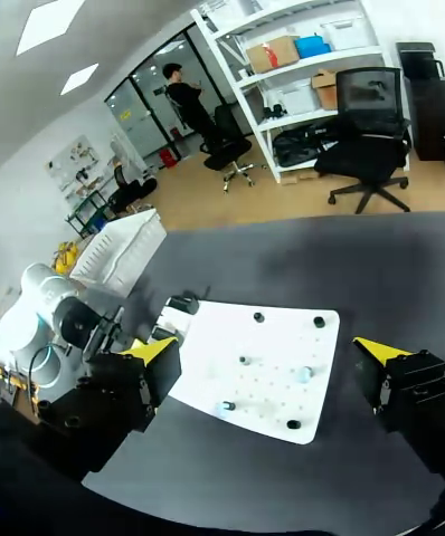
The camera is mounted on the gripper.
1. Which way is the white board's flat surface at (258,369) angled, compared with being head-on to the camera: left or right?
left
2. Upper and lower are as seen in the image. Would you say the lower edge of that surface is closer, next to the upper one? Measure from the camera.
yes
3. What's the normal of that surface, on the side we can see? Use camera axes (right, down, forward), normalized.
[-0.50, -0.61, -0.62]
